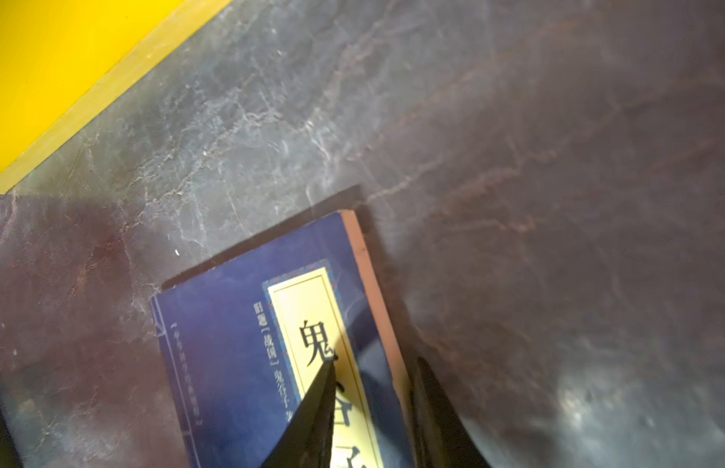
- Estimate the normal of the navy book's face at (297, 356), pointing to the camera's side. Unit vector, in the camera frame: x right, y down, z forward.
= [-0.42, 0.07, -0.90]
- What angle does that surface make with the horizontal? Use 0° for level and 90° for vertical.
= 2 degrees
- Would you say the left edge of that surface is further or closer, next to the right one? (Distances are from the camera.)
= Further
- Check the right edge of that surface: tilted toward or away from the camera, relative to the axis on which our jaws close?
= Toward
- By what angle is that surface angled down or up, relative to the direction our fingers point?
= Up by 24 degrees
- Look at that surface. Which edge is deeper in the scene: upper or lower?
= Lower
